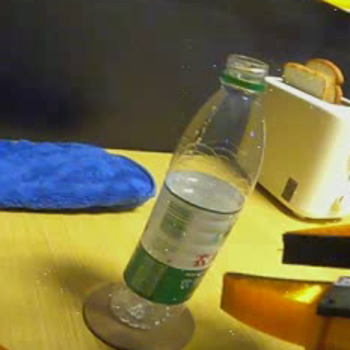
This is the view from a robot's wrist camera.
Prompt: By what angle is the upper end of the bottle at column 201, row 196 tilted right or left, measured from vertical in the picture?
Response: right by 22 deg

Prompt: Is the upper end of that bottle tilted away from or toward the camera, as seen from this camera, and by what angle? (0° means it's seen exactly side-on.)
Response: toward the camera by 19 deg

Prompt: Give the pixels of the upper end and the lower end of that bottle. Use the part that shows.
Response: column 243, row 55 and column 134, row 328

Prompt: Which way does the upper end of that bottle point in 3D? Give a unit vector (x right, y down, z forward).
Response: x=0.30, y=-0.92, z=-0.27

